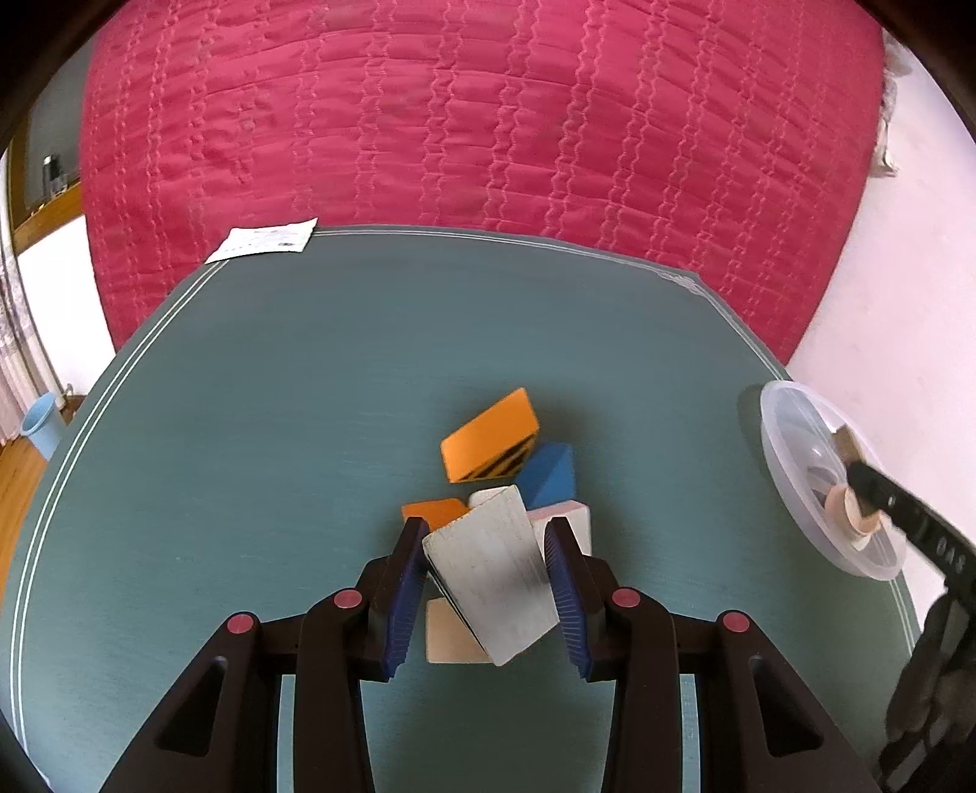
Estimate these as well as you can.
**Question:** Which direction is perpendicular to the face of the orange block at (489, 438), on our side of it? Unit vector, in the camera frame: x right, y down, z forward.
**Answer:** [-0.56, -0.44, -0.71]

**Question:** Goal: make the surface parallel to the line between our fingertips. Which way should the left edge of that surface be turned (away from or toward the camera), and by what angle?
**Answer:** Turn it toward the camera by 34°.

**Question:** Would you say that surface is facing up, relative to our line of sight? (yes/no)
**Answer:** Yes.

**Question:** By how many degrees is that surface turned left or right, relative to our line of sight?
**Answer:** Left by 36°.

